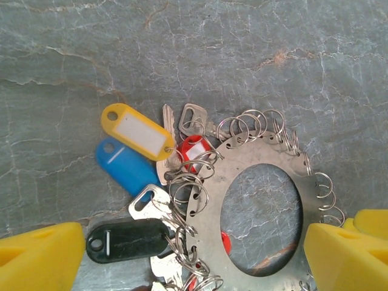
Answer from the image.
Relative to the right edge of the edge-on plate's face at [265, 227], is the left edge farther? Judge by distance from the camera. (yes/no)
No.

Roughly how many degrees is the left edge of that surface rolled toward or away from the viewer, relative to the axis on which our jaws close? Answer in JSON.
{"direction": "toward", "degrees": 28}

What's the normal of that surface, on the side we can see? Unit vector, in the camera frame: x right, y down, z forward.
x=0.45, y=-0.10, z=-0.89

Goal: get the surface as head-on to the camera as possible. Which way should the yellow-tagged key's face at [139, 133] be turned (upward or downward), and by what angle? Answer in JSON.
{"turn": "down", "degrees": 12}

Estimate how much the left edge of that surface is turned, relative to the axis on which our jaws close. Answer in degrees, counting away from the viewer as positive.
-25

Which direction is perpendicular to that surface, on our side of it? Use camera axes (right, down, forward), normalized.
x=0.40, y=-0.16, z=-0.90

